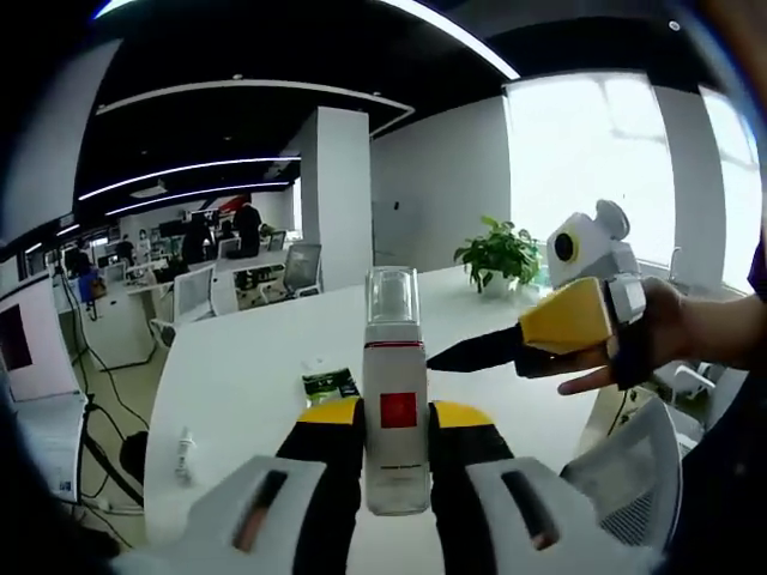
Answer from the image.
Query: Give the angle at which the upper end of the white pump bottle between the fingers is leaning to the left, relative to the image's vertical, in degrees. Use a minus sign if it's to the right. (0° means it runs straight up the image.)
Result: 2
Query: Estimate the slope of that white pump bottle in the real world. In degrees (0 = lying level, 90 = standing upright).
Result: 50 degrees
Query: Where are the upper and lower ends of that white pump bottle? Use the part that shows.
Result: 390,267 and 398,514
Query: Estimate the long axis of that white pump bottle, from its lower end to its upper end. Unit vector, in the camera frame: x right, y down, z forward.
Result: (-0.02, -0.91, 0.41)
